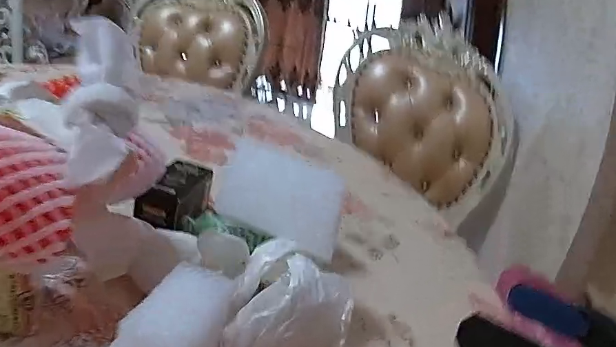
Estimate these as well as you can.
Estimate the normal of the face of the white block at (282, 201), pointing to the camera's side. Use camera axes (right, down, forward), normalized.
[-0.07, -0.29, -0.95]
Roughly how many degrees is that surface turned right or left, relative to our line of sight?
left by 8 degrees
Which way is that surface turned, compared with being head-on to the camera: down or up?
up
